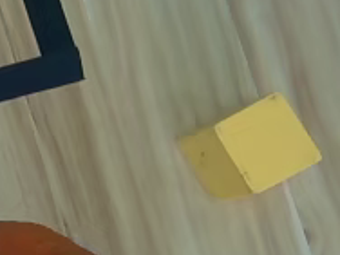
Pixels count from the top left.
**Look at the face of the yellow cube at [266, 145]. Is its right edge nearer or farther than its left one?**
Farther.

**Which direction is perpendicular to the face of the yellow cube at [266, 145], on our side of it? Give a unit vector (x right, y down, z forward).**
(0.40, -0.20, -0.90)

